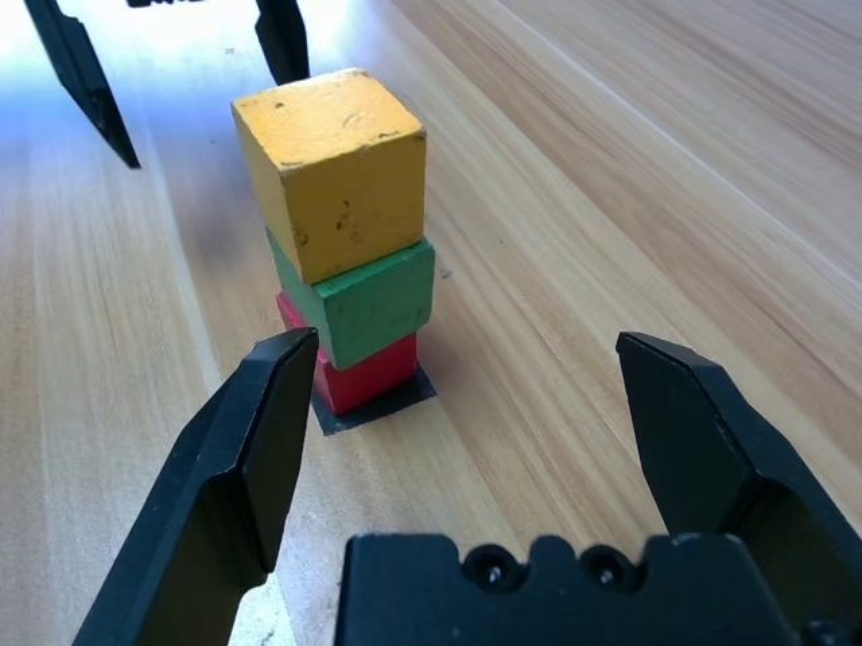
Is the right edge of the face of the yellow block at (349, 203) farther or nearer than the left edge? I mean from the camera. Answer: Farther
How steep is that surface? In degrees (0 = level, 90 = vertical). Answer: 88 degrees
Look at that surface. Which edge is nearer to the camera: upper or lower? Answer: Upper
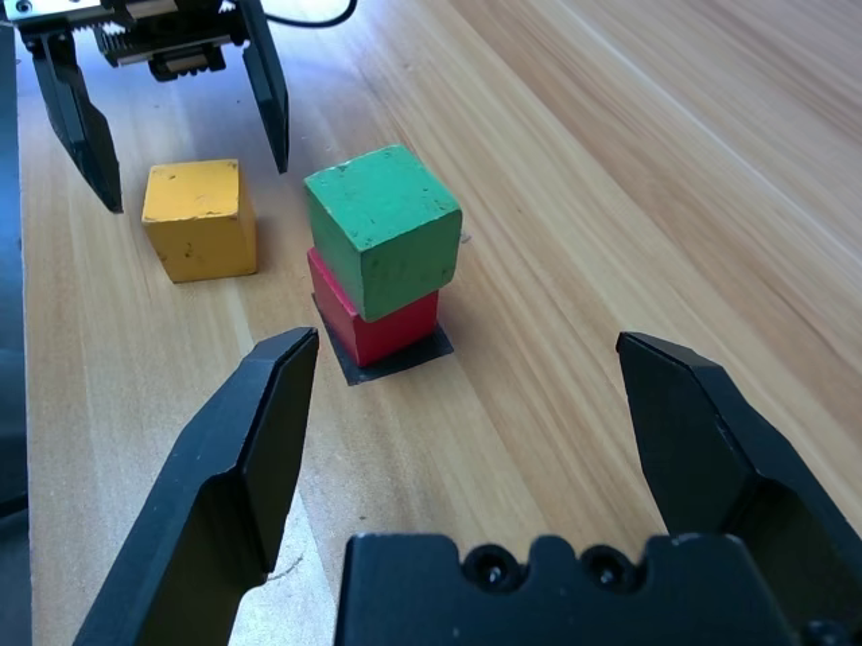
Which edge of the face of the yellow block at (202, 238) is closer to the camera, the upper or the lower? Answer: Upper
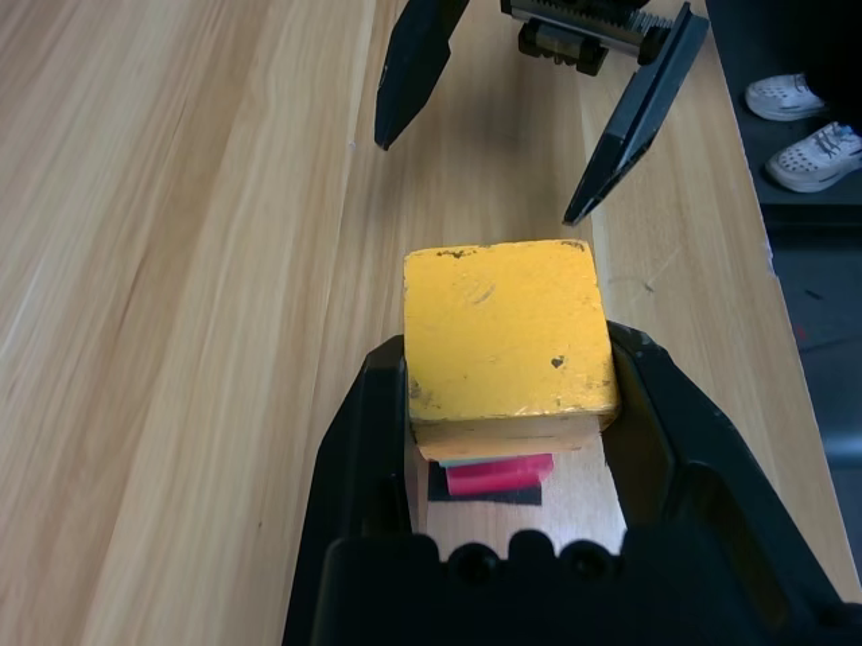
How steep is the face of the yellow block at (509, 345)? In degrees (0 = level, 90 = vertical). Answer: 3 degrees
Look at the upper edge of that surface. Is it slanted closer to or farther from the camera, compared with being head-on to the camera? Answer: Farther
